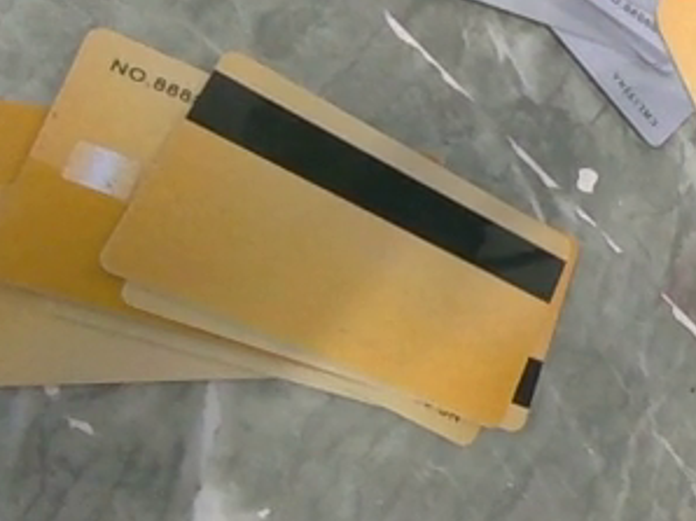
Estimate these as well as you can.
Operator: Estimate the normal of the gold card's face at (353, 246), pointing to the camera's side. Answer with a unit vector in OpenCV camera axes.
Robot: (0.31, -0.19, -0.93)
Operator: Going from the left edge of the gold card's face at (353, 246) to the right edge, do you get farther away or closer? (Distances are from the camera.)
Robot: farther away
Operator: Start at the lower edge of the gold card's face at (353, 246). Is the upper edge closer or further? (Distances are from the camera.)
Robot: further
